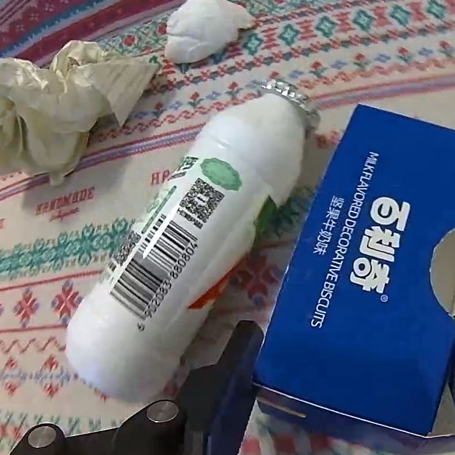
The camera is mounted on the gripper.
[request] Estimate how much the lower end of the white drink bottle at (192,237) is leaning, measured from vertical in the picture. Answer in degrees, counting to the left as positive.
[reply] 33
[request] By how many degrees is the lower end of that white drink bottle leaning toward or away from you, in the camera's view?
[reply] 6 deg toward me.
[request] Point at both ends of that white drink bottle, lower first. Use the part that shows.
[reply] (100,392) and (298,90)
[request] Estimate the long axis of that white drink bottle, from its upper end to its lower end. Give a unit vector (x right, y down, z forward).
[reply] (-0.55, 0.82, -0.16)
